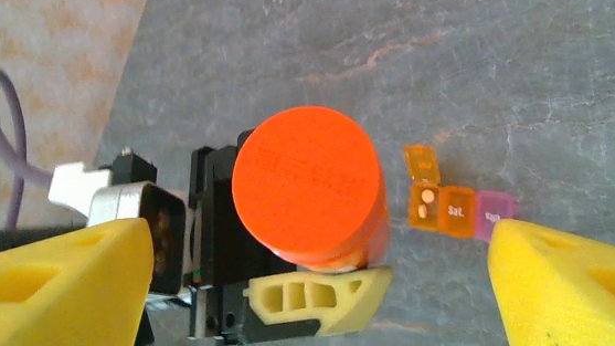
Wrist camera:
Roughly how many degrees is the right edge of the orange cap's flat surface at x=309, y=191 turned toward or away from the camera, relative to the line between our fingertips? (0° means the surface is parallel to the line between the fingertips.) 9° toward the camera
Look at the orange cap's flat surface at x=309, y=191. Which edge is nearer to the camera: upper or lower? the lower edge
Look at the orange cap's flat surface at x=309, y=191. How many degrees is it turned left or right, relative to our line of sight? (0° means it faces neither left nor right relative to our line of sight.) 10° left
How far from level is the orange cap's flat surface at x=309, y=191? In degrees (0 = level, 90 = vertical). 25°
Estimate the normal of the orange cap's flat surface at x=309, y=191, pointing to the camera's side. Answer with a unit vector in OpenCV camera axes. x=-0.18, y=-0.25, z=-0.95
